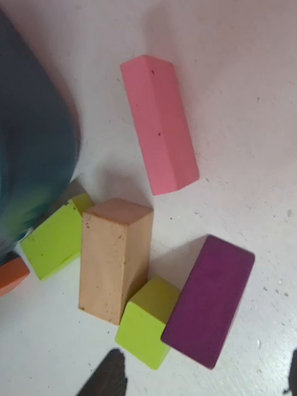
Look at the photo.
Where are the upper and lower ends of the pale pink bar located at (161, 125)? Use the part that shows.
(145, 55) and (175, 191)
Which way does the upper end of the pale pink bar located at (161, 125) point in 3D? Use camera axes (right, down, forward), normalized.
(-0.23, -0.97, -0.10)
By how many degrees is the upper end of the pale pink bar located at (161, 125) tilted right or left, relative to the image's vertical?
left by 12 degrees
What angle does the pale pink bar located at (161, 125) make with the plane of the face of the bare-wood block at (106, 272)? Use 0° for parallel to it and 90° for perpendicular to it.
2 degrees
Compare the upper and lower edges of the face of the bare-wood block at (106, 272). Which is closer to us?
upper
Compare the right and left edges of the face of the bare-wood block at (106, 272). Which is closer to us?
right
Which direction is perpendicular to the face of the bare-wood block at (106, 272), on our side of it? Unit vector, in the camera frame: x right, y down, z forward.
(-0.52, 0.24, -0.82)
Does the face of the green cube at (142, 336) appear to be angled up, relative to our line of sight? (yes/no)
no
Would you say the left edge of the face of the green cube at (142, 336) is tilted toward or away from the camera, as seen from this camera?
away
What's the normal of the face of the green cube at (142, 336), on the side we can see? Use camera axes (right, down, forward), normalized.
(-0.53, 0.27, -0.80)
